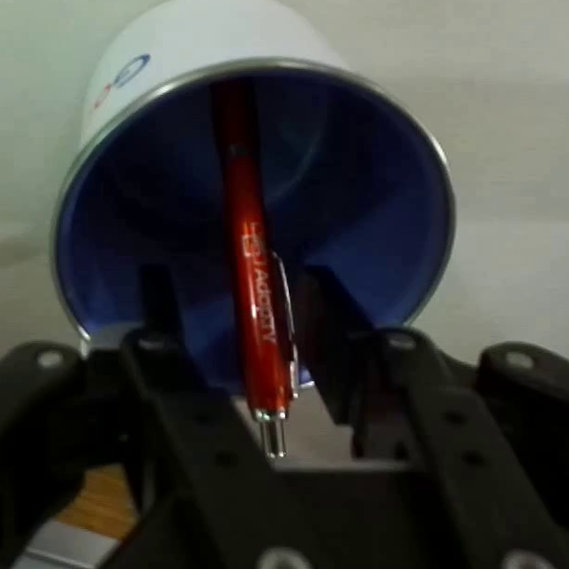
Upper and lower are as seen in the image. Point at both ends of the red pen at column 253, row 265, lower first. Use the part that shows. column 278, row 456 and column 229, row 80
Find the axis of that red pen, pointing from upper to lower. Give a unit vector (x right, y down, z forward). x=0.12, y=0.97, z=-0.21
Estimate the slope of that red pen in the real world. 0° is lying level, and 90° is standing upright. 49°.
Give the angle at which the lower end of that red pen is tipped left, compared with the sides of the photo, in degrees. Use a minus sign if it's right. -7
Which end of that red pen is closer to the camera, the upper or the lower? Lower.
